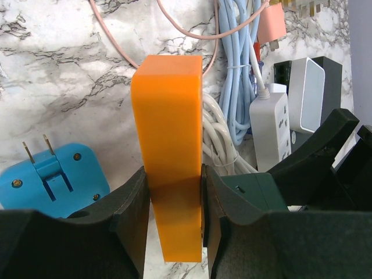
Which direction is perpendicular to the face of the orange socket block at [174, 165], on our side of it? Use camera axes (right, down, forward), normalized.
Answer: x=-0.01, y=0.59, z=-0.81
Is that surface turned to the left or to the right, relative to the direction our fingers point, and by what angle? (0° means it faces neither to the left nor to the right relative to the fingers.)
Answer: 0°
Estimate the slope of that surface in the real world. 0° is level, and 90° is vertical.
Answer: 49°
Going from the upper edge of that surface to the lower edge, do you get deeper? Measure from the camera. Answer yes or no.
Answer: yes
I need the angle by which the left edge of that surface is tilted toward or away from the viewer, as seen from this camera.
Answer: 4° away from the viewer
